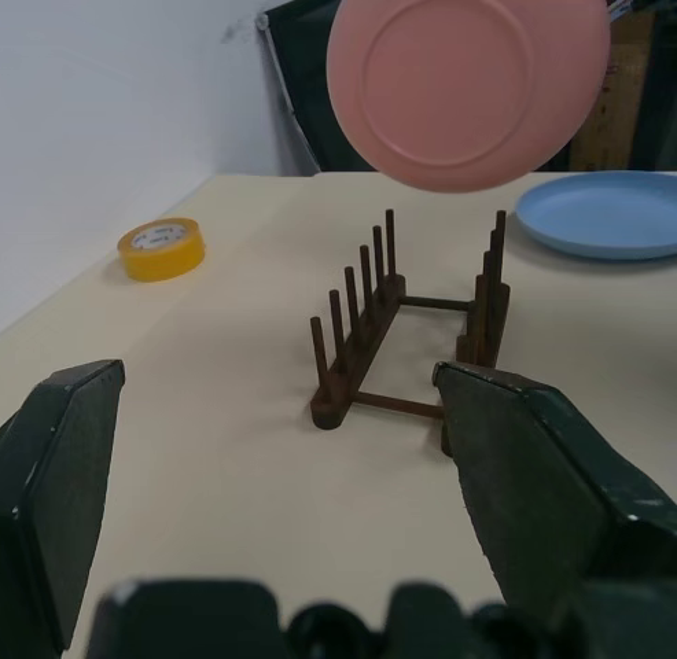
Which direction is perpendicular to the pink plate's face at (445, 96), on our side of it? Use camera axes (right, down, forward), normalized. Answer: (-0.30, 0.48, -0.83)
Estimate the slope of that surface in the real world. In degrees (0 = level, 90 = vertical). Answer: 83 deg
